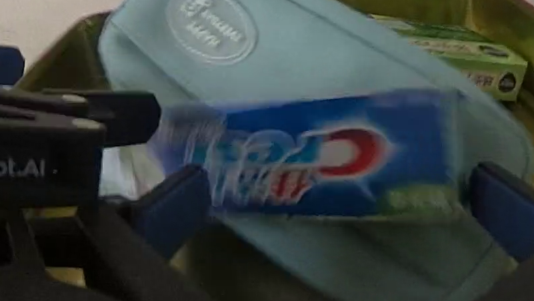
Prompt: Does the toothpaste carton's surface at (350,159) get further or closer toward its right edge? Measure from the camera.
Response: closer

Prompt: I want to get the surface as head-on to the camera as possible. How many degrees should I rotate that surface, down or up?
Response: turn it 1 degree up

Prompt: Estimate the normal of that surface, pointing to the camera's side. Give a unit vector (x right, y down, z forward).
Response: [-0.40, 0.00, -0.92]

